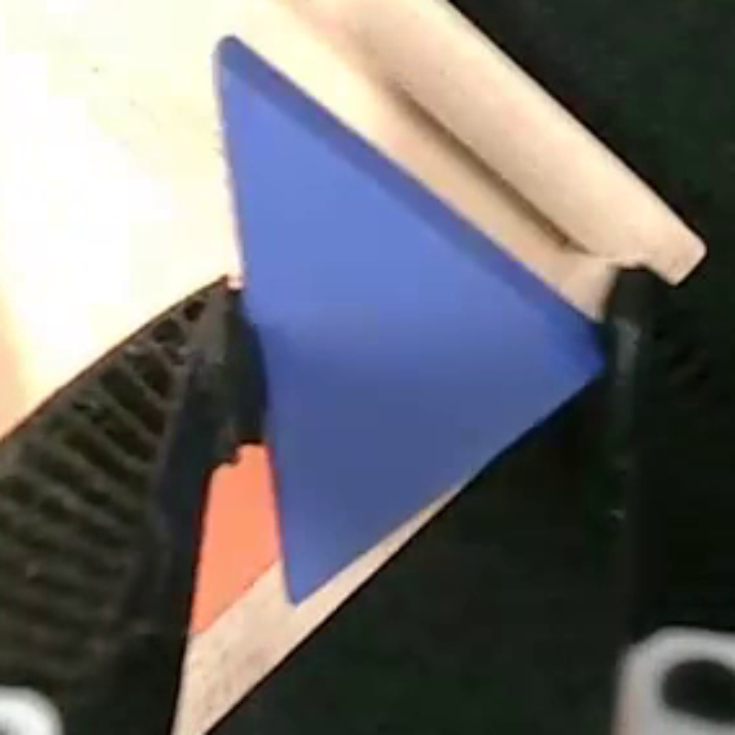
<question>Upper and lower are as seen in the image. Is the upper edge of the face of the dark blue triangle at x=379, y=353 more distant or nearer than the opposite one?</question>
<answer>Nearer.</answer>
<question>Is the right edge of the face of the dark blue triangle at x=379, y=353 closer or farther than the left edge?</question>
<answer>Closer.</answer>
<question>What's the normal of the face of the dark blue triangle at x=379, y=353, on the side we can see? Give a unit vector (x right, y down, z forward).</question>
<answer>[-0.17, 0.50, -0.85]</answer>
